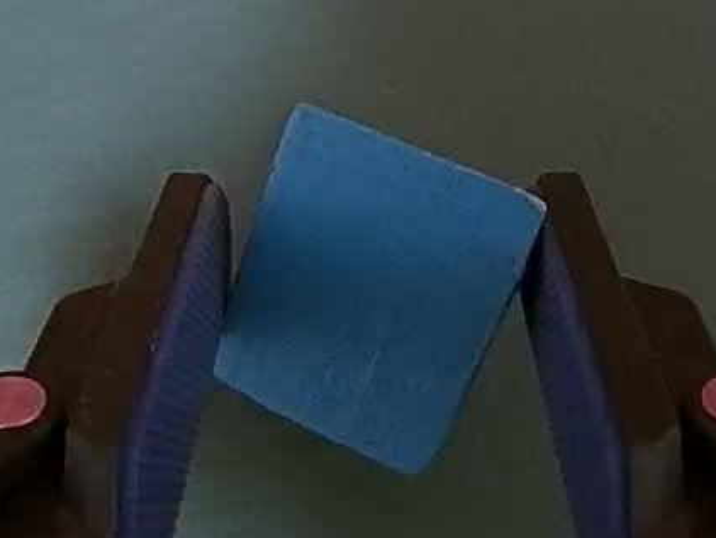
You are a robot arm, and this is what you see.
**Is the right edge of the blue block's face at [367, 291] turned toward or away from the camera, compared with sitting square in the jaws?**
Toward.

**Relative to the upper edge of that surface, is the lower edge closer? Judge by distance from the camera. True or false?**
False.

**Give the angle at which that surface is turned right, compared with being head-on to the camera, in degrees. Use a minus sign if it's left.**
-19

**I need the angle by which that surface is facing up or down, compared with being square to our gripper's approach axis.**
Up by 14°.

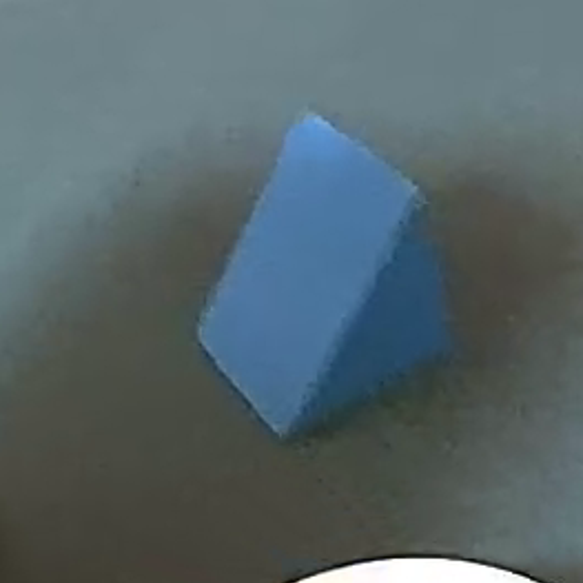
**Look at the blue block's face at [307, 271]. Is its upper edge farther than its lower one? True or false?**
True.

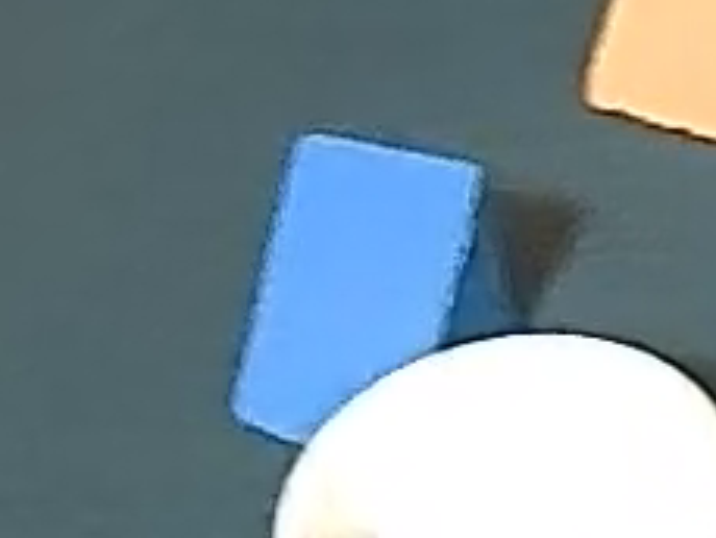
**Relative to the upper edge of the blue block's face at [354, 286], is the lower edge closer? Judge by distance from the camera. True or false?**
True.

